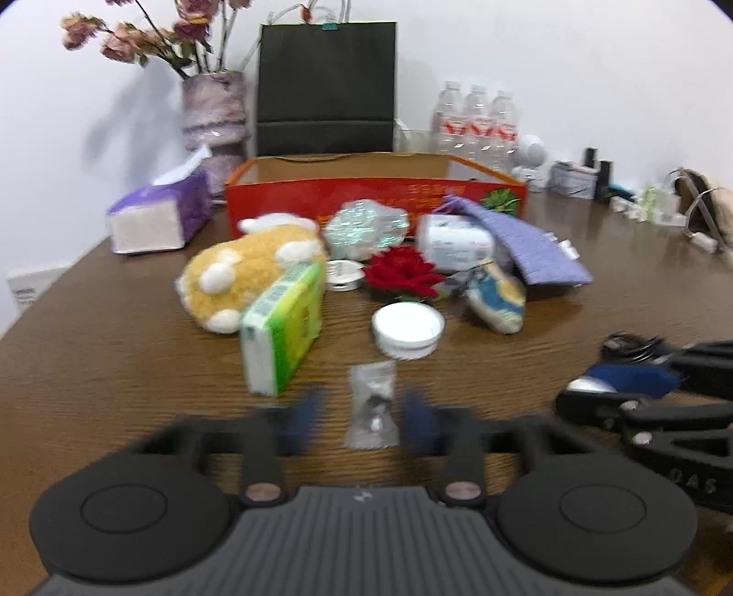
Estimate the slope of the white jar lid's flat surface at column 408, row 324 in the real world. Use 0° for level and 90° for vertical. 3°
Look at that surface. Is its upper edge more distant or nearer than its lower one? More distant
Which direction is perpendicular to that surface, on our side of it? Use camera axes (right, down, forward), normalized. (0.04, -0.83, -0.55)
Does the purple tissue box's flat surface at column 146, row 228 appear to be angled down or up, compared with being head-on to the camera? Down
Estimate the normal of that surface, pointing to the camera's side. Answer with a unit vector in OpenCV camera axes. (0.15, 0.51, -0.85)
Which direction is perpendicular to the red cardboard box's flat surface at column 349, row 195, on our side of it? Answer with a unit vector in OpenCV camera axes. (0.20, 0.52, -0.83)
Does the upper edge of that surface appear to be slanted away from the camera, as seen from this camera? No
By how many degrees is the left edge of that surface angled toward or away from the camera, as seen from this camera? Toward the camera by 9°
